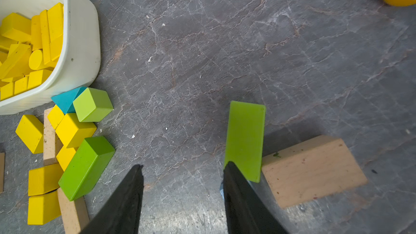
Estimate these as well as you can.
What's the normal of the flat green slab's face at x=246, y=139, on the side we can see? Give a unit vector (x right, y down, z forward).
[-0.19, -0.03, -0.98]
